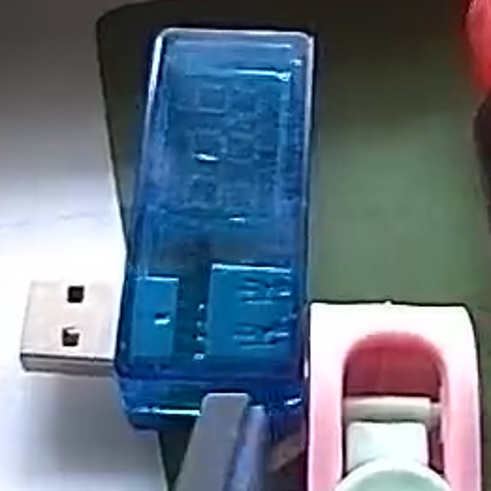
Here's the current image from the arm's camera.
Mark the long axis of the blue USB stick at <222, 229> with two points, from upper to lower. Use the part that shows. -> <236, 27> and <211, 431>
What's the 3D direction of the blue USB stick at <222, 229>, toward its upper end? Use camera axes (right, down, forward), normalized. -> [0.04, -0.87, 0.49]
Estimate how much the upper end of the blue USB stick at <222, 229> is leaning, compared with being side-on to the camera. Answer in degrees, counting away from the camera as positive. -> 31
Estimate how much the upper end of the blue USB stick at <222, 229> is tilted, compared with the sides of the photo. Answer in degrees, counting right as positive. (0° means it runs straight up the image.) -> 3
